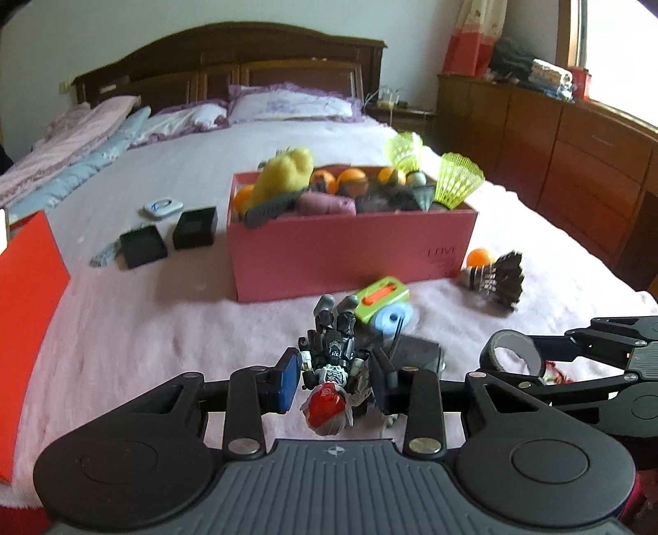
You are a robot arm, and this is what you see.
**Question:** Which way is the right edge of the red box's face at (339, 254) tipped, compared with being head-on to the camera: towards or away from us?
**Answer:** away

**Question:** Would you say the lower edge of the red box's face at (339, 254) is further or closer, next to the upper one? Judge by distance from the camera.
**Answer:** further

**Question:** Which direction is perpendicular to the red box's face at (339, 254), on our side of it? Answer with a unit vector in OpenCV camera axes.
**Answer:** (0.23, 0.54, -0.81)

